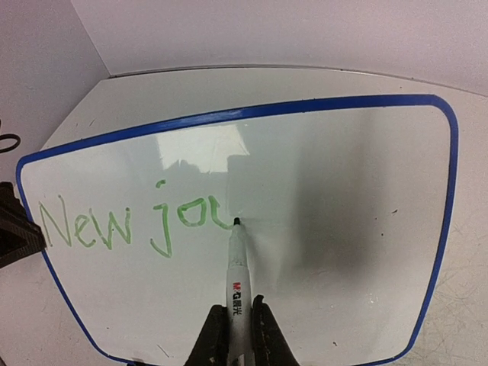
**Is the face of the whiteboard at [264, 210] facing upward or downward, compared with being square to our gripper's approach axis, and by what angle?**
upward by 8 deg

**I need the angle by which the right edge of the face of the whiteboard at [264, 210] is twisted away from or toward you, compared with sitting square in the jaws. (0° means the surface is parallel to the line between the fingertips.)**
toward me by 8 deg

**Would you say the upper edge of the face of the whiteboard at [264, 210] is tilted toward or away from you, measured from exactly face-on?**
toward me

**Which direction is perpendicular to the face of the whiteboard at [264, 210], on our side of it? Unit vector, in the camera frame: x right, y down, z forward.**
[-0.11, 0.30, -0.95]

